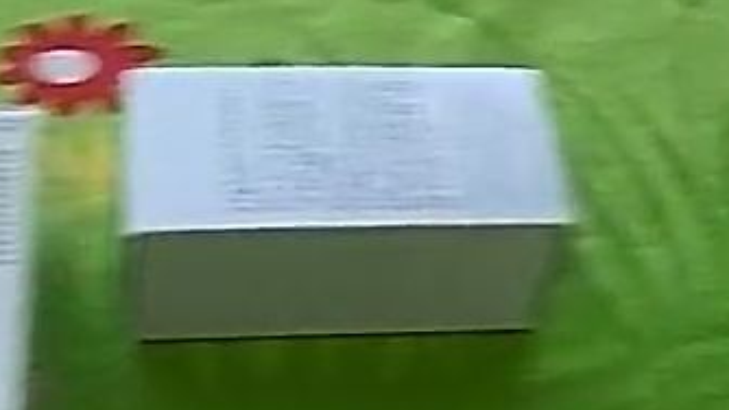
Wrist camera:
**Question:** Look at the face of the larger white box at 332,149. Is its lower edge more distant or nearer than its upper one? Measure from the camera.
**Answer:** nearer

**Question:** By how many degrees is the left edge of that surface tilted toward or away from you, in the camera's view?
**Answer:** toward by 7°

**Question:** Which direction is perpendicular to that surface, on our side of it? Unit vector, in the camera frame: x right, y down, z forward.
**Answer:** [0.12, -0.61, -0.78]

